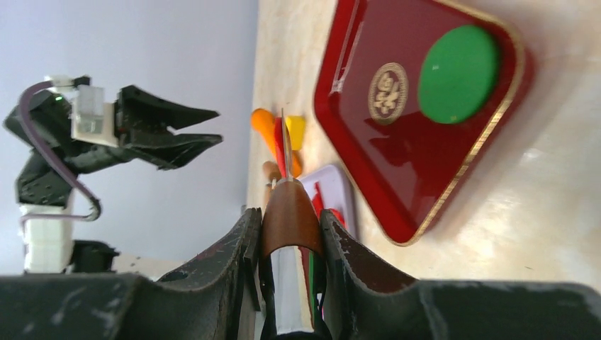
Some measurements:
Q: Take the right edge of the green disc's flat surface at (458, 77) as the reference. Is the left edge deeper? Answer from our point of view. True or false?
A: True
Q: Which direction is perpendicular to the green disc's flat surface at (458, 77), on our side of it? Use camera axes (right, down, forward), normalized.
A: [-0.94, 0.04, -0.34]
